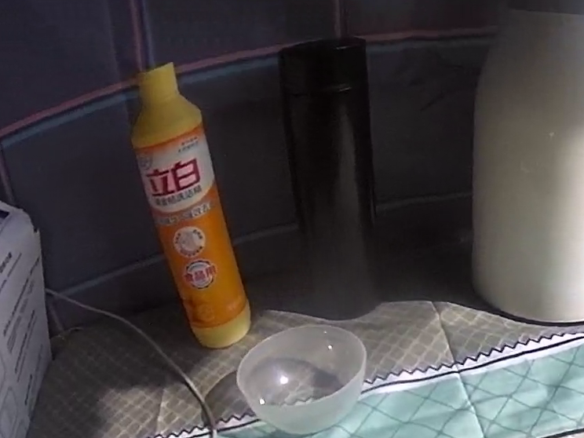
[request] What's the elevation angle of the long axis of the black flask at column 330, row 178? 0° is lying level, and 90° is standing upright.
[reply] 89 deg.
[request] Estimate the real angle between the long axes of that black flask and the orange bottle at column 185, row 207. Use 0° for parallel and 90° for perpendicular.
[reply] 3 deg.
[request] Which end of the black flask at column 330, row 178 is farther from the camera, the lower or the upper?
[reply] Lower.
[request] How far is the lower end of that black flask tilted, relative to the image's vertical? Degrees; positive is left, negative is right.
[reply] -6
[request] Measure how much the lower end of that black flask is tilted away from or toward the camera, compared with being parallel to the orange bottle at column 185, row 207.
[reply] Away by 2 deg.
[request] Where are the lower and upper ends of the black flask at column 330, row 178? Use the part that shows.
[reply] column 347, row 317 and column 321, row 41
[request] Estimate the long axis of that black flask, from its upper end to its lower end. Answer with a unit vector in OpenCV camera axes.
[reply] x=0.17, y=0.91, z=0.39
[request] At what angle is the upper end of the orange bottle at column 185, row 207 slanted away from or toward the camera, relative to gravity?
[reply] Away by 2 deg.
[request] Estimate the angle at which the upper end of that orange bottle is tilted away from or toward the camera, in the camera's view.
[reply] Toward by 18 deg.
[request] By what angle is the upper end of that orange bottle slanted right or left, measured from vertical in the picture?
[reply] Left by 15 deg.
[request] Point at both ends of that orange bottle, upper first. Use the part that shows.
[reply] column 154, row 67 and column 229, row 346
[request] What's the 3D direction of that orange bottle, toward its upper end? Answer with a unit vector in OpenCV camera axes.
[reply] x=-0.21, y=-0.91, z=-0.36
